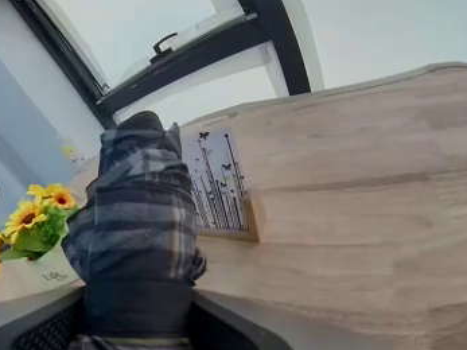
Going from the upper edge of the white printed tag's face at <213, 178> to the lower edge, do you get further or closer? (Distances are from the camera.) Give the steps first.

Normal (right, down, forward): (-0.28, 0.44, -0.85)
Result: Further.

